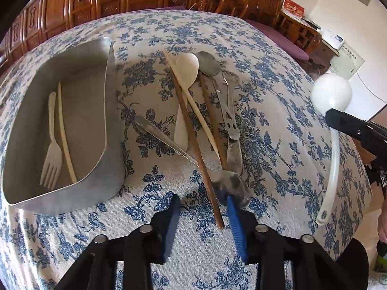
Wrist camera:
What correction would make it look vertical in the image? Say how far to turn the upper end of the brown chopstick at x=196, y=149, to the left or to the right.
turn it to the right by 18 degrees

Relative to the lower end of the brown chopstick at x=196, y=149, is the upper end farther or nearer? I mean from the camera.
farther

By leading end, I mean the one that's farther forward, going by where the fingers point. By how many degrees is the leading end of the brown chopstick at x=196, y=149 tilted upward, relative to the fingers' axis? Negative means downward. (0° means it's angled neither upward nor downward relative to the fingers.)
52

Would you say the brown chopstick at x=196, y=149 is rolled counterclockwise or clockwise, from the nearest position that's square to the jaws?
counterclockwise

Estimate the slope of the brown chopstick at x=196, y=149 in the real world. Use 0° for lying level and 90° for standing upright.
1 degree

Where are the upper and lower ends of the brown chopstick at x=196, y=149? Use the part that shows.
x=172, y=71 and x=222, y=228

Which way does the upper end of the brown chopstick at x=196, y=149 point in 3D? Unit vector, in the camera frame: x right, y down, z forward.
(-0.27, -0.85, 0.46)

